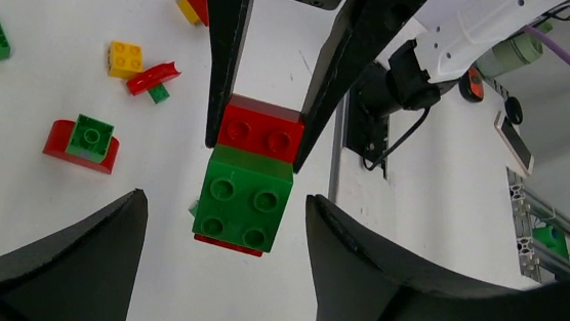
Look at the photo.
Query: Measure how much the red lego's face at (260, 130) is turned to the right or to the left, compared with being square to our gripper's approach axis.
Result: To the left by 4 degrees
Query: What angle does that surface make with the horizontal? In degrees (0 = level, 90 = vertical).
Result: 51 degrees
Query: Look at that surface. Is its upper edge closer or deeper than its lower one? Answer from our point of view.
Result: Closer
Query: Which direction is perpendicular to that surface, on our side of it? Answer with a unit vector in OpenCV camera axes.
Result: (0.03, 0.27, -0.96)
